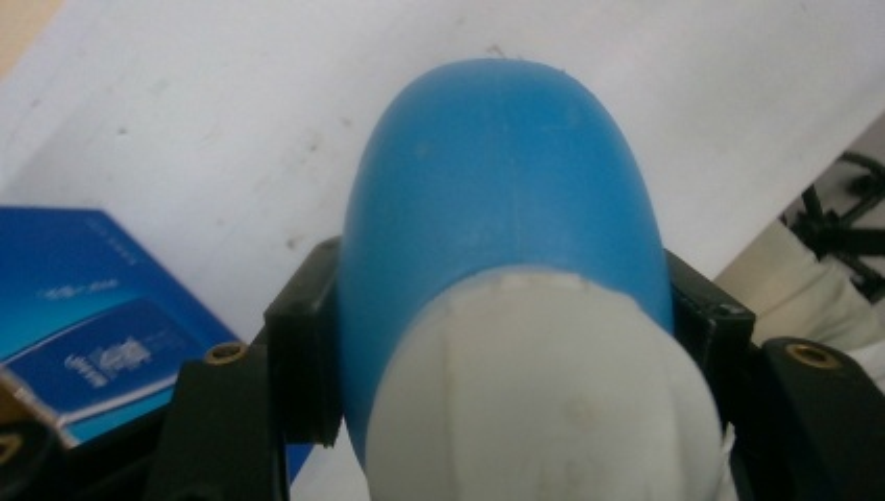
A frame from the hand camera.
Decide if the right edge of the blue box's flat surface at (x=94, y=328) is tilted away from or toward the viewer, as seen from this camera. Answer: Away from the viewer.
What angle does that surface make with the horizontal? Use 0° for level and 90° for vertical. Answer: 89 degrees.
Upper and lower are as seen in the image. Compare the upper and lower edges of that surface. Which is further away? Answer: The upper edge.
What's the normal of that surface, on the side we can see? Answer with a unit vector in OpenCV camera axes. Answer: x=0.71, y=-0.70, z=-0.06
